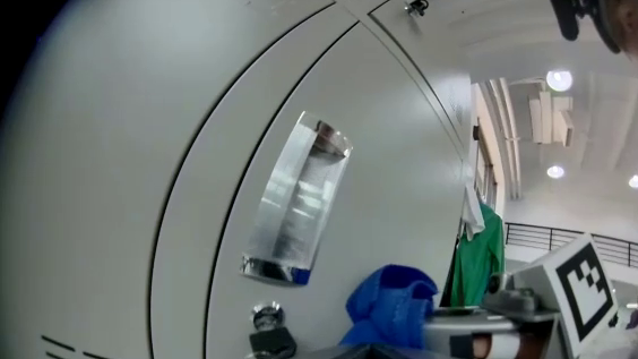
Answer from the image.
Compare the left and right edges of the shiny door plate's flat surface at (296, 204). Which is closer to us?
left
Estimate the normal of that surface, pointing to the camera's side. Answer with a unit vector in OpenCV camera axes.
x=0.46, y=-0.19, z=-0.87
